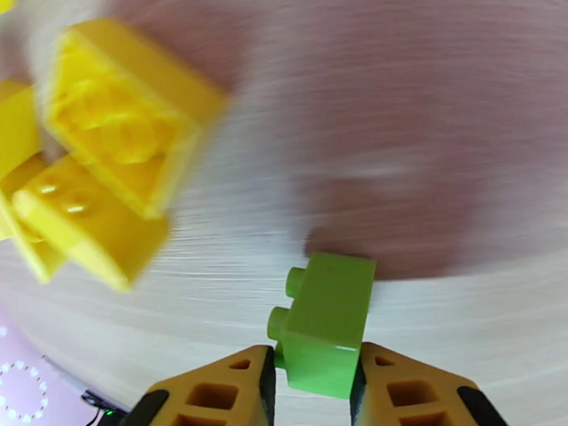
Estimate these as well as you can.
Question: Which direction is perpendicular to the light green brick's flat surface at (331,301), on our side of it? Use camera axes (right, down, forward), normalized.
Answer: (-0.02, -0.80, -0.59)

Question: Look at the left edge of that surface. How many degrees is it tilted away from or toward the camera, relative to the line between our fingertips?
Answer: Toward by 2°.

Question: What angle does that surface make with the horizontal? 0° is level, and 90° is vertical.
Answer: 88°.

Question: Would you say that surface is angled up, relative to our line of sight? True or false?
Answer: True.

